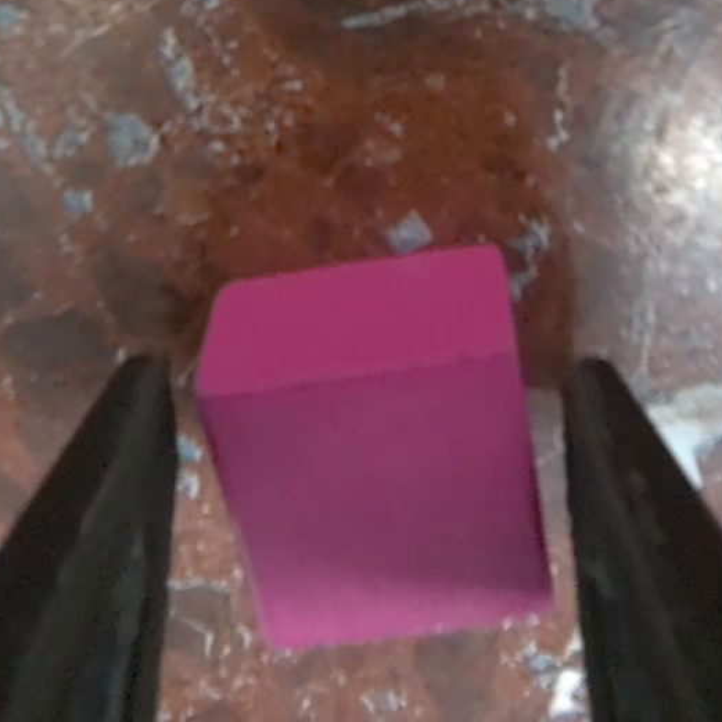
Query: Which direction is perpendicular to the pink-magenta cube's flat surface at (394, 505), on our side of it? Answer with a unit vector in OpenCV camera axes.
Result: [-0.06, 0.67, -0.74]
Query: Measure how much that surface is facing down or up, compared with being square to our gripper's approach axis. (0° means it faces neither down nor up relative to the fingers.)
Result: Up by 10 degrees.
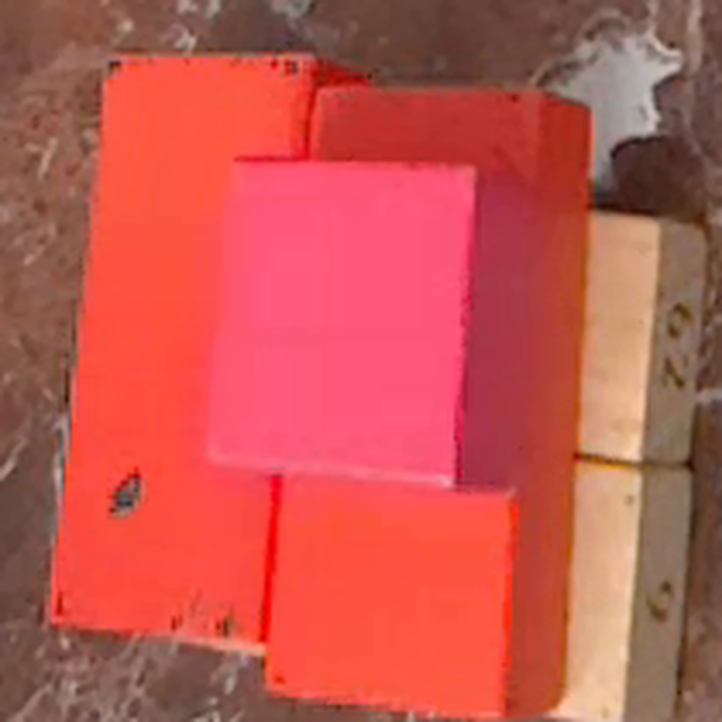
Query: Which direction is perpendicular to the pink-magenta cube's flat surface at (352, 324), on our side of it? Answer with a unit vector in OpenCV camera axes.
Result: [-0.50, -0.05, -0.87]
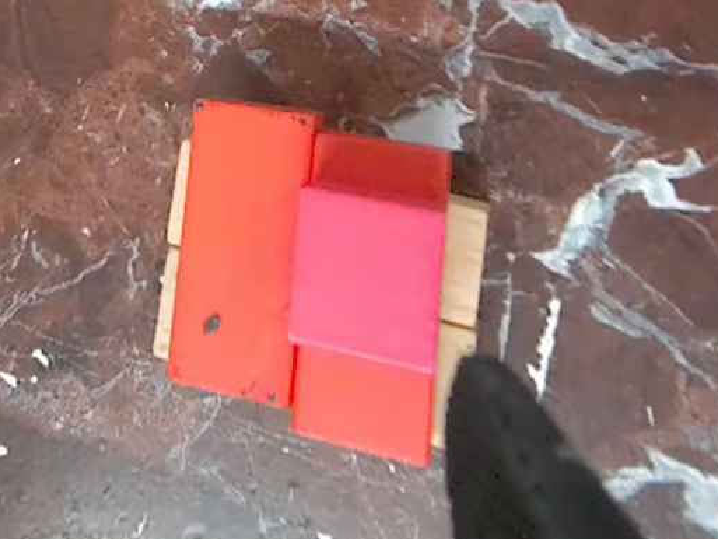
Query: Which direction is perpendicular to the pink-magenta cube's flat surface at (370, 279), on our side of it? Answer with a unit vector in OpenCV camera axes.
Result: [-0.15, 0.18, -0.97]
